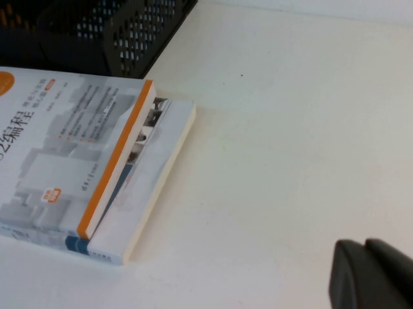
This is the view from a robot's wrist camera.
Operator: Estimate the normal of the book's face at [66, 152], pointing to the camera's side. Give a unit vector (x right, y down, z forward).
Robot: [-0.05, -0.62, -0.78]
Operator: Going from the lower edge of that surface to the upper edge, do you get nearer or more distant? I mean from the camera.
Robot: more distant
